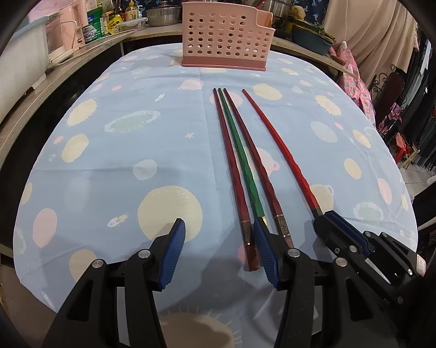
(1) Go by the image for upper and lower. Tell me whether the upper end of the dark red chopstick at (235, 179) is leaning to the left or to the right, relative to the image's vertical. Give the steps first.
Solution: Ends: upper (213, 88); lower (254, 270)
Result: left
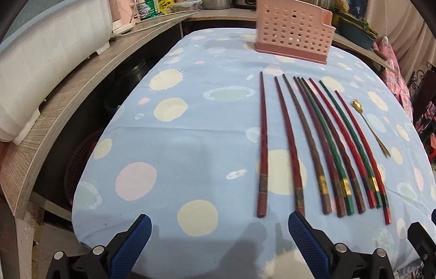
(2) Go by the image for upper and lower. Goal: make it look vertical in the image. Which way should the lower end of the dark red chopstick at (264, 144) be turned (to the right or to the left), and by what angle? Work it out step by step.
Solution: Ends: lower (261, 217); upper (260, 71)
Result: 0°
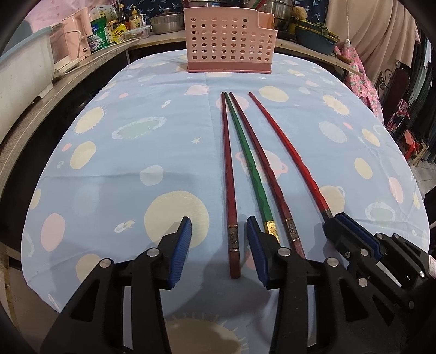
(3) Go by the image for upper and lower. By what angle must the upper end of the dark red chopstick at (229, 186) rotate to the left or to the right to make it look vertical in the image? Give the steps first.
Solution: Ends: upper (222, 93); lower (235, 279)
Result: turn it right by 4°
